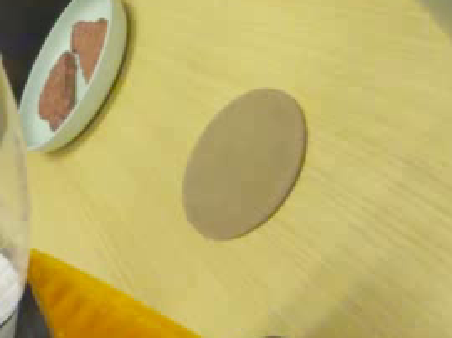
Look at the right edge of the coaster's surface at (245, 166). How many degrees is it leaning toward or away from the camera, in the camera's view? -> Toward by 51 degrees.
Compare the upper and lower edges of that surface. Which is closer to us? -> Lower.
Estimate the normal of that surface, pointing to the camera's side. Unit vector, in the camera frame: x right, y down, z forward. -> x=-0.75, y=-0.33, z=-0.57
